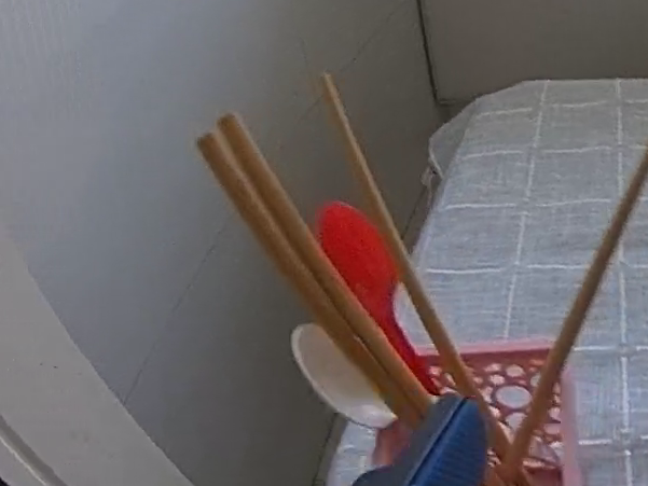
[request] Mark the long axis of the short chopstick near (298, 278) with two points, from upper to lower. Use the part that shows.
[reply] (205, 134) and (406, 414)
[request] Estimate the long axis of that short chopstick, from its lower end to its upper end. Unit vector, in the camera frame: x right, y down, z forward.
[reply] [-0.59, -0.80, -0.07]
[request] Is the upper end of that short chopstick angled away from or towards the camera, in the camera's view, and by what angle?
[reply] 6° towards
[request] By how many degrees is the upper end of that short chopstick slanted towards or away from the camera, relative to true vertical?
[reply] 31° away
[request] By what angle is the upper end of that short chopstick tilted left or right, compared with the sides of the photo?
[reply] 36° left
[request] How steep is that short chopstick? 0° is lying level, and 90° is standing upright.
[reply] 57°
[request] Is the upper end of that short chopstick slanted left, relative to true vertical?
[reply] Yep
